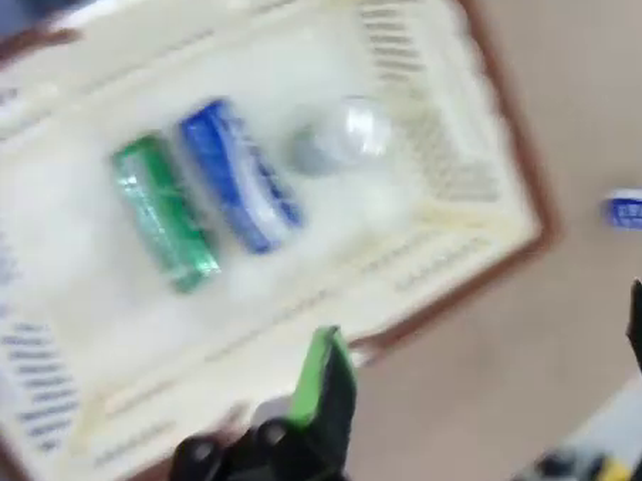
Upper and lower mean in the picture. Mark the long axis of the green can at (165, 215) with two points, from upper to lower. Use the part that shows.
(134, 141) and (200, 286)
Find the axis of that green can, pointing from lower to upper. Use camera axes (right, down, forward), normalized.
[-0.43, -0.89, -0.15]
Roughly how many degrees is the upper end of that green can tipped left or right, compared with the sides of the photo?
left by 24 degrees
